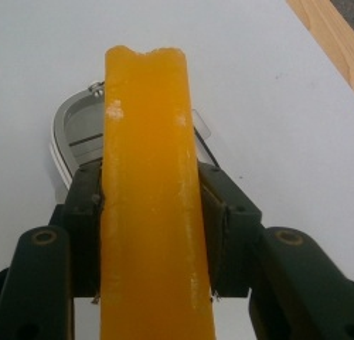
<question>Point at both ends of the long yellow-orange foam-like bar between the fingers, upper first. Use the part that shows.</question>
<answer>(137, 45) and (163, 339)</answer>
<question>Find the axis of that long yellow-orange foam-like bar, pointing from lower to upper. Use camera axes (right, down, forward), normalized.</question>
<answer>[-0.11, -0.93, 0.35]</answer>
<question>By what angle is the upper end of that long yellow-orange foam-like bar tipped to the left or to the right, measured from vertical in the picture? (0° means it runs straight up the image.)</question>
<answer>left by 5 degrees</answer>
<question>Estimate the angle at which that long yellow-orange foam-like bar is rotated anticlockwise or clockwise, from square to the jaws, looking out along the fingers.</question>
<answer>anticlockwise by 4 degrees</answer>
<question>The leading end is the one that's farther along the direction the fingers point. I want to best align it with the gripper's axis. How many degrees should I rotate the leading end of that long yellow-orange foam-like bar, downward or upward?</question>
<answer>turn it down by 51 degrees</answer>
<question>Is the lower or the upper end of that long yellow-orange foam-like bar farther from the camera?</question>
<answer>upper</answer>
